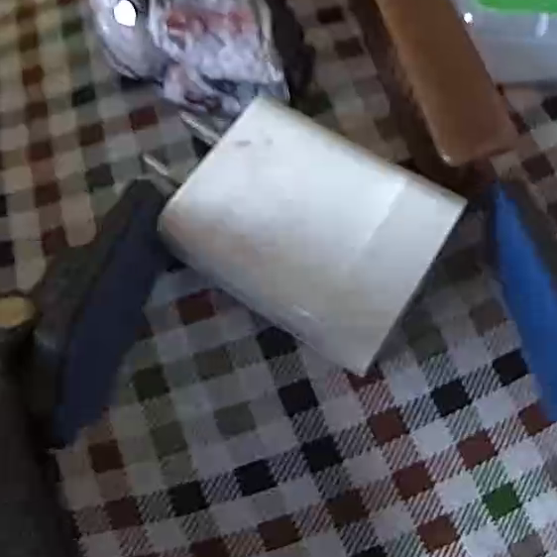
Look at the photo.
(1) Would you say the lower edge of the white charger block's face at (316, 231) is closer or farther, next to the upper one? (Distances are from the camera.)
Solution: Closer
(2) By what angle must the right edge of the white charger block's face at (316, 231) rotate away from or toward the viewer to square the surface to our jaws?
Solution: Turn it away from the viewer by 4 deg
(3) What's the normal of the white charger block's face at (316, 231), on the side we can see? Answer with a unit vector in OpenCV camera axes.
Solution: x=-0.12, y=-0.21, z=-0.97
